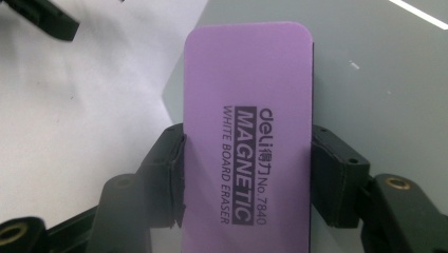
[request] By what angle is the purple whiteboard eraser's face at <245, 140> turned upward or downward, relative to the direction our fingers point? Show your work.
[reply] Normal (right, down, forward): (-0.15, 0.02, -0.99)
Fingers: (-0.01, -0.31, 0.95)
Result: 17 degrees upward
